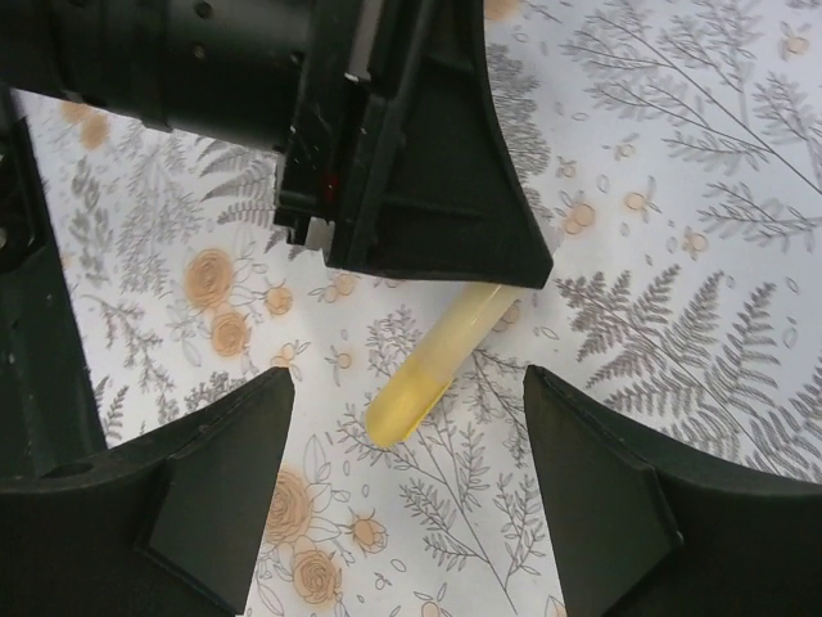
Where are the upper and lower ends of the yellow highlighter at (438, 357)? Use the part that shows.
(499, 272) and (375, 444)

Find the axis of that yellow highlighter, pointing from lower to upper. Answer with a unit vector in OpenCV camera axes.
[0.56, -0.81, -0.17]

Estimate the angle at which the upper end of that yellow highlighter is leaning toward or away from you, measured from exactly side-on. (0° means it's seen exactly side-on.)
toward by 13 deg

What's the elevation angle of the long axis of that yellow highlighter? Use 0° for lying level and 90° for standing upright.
6 deg

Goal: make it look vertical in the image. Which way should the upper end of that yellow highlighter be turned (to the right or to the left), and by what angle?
turn it left by 36 deg

